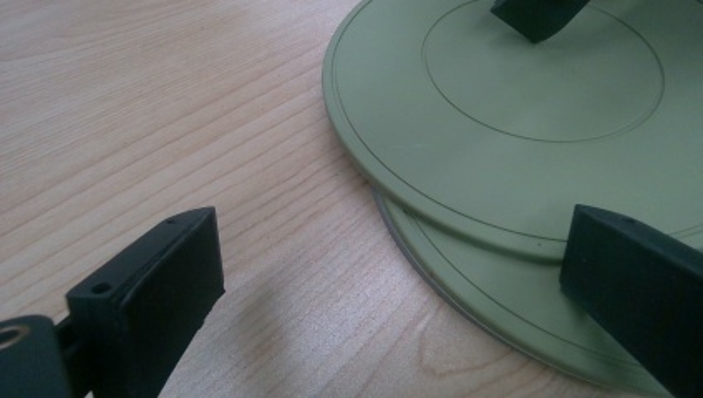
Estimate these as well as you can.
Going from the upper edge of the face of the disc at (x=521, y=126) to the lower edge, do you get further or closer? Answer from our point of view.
Closer
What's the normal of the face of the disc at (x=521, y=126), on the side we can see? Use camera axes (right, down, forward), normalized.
(-0.05, -0.51, -0.86)
